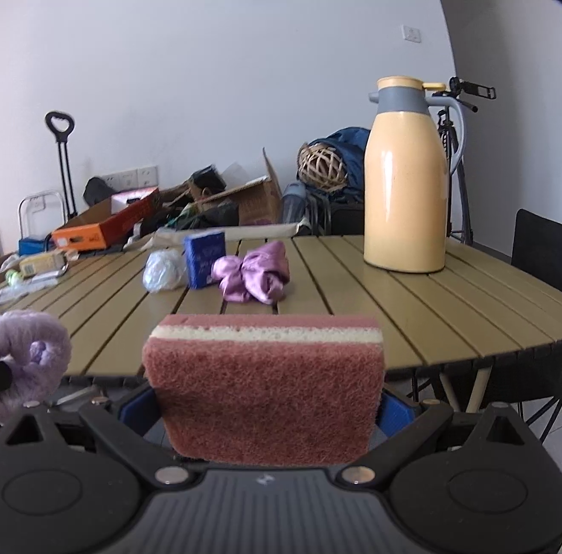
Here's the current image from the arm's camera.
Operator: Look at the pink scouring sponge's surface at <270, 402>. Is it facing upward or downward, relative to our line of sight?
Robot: down
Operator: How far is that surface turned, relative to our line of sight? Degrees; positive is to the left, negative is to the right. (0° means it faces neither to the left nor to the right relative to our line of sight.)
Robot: 7
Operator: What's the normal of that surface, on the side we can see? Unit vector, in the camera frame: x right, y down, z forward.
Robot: [-0.07, 0.24, -0.97]
